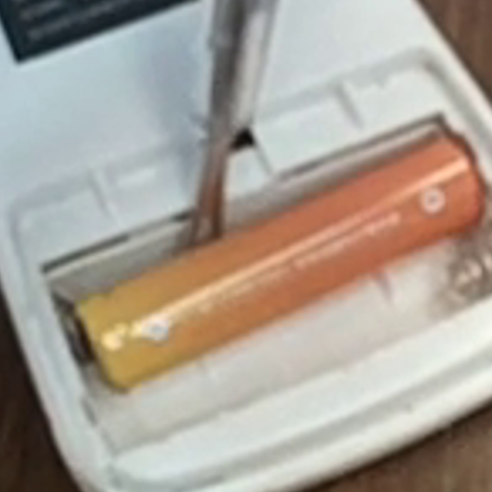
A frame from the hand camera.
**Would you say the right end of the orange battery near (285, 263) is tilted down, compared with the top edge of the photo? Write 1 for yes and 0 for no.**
0

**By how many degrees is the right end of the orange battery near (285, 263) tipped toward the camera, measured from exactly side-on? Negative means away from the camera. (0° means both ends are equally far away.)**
-14

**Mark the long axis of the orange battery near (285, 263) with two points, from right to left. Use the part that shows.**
(477, 168) and (90, 354)

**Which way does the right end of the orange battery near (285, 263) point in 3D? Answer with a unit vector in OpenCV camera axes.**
(0.88, -0.42, 0.21)

